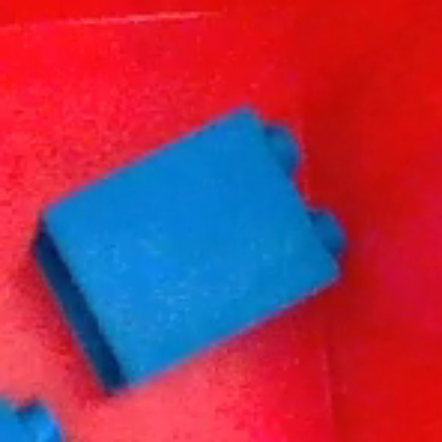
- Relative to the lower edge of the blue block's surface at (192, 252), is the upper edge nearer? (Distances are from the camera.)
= no
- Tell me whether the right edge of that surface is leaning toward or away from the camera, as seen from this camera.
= away from the camera
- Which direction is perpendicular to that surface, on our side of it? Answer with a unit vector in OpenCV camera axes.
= (0.20, -0.22, -0.96)
